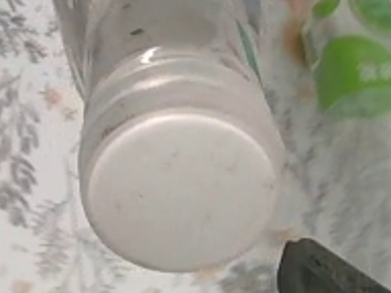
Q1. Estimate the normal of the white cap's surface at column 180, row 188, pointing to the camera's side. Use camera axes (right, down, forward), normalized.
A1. x=0.09, y=0.48, z=-0.87

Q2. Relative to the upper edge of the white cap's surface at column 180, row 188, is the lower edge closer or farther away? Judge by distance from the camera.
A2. farther away

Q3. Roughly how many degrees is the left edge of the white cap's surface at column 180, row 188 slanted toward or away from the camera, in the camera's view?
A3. 5 degrees toward the camera

